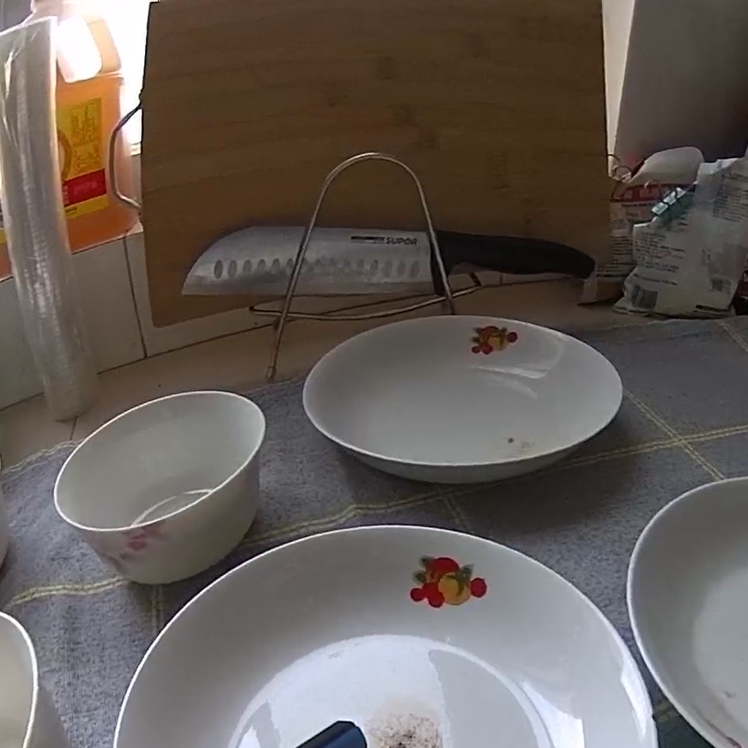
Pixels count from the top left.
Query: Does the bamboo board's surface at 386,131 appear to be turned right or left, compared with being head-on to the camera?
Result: Right
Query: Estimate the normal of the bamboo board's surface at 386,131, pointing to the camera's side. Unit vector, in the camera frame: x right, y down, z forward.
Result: x=0.20, y=0.11, z=-0.97
